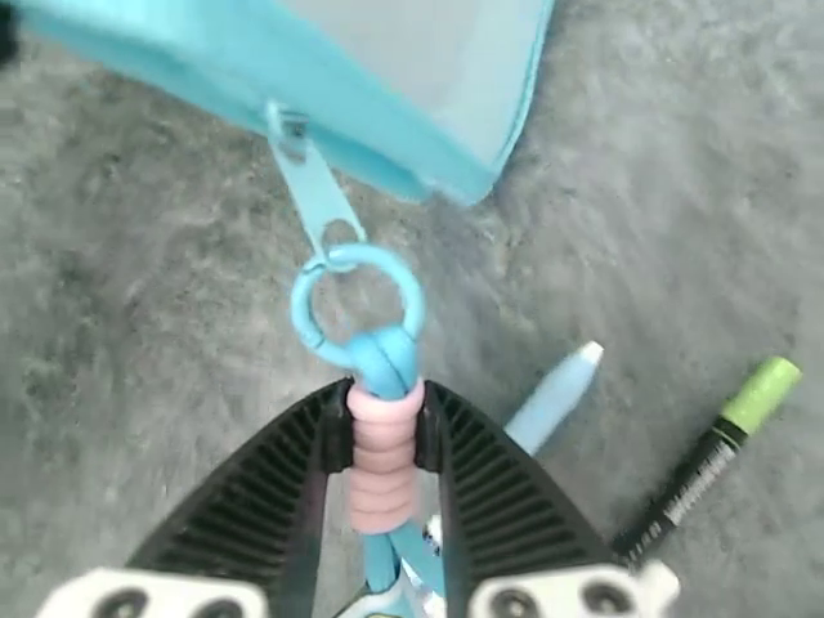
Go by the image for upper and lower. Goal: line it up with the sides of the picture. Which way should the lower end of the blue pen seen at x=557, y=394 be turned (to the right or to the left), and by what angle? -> turn it right by 39°
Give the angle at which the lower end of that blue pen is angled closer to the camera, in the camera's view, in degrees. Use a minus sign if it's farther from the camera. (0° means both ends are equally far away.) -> 4
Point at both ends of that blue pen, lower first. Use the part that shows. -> x=517, y=444 and x=597, y=343
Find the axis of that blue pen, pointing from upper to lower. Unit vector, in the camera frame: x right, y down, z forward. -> (-0.63, 0.78, -0.03)
